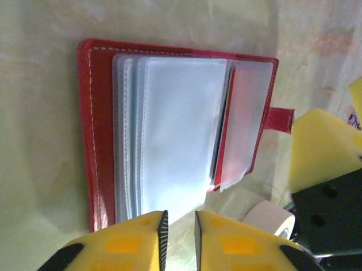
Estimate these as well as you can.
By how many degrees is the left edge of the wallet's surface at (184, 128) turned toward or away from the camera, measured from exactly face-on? Toward the camera by 50 degrees.
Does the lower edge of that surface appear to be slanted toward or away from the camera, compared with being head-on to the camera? Away from the camera.
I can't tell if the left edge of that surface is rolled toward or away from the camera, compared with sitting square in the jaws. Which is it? Toward the camera.
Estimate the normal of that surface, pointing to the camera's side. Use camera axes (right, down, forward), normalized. [0.73, 0.29, -0.62]
